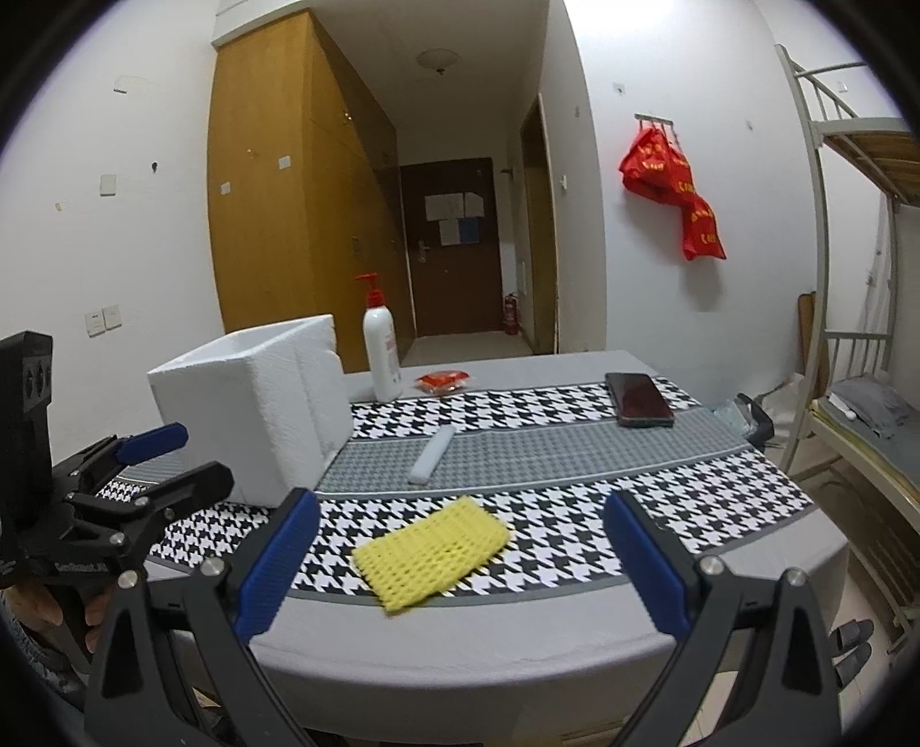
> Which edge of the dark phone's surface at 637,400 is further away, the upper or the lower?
upper
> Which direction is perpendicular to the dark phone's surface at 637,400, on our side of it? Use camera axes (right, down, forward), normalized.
(-0.09, -0.94, -0.34)
